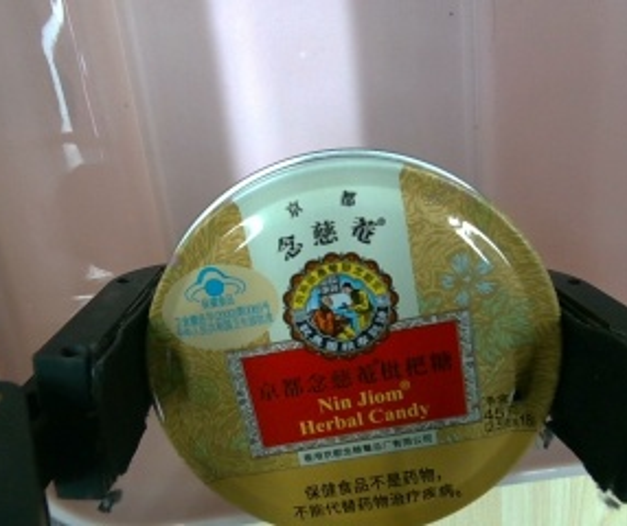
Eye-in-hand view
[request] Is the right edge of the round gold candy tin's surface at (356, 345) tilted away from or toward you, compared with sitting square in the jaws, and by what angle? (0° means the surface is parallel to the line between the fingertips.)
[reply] 2 degrees toward.
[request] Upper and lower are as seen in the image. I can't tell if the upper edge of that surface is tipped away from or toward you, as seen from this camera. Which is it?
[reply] Toward.
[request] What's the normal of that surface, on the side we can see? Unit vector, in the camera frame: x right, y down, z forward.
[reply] x=0.01, y=0.21, z=-0.98
